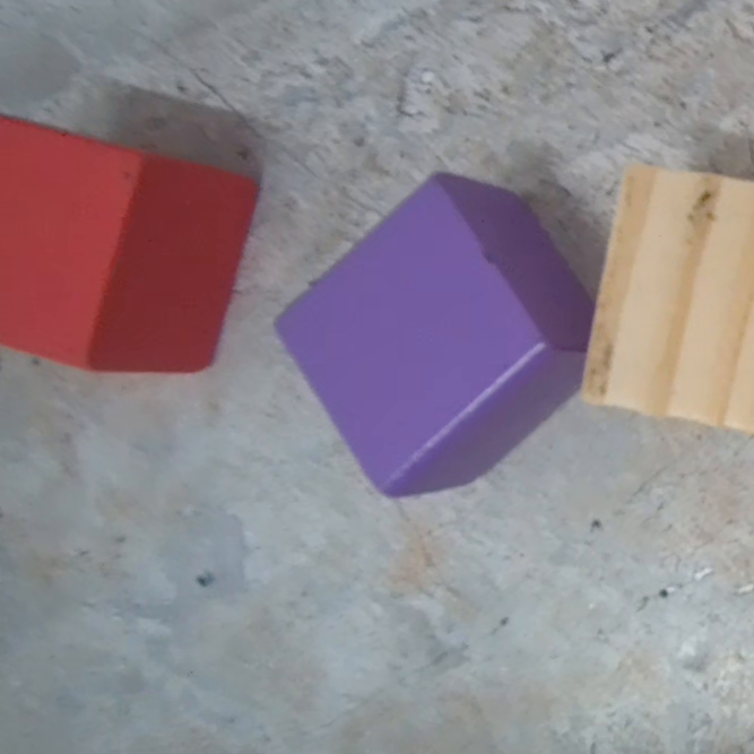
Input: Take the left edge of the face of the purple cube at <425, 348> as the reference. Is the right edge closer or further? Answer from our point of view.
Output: Closer.
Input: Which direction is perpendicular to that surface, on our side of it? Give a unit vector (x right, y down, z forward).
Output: (-0.73, 0.00, -0.69)
